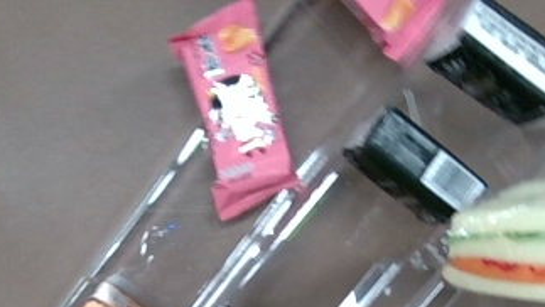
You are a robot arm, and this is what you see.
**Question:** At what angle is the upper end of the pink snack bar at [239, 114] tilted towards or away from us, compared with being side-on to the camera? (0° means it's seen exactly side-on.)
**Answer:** 6 degrees away from us

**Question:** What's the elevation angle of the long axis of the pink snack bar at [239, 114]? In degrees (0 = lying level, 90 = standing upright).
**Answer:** 2 degrees

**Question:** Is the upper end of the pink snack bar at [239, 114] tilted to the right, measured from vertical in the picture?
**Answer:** no

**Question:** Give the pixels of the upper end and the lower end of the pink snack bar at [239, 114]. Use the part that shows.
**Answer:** [212, 8] and [264, 210]

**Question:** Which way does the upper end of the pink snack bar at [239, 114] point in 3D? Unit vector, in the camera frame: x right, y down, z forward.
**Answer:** x=-0.26, y=-0.96, z=0.04

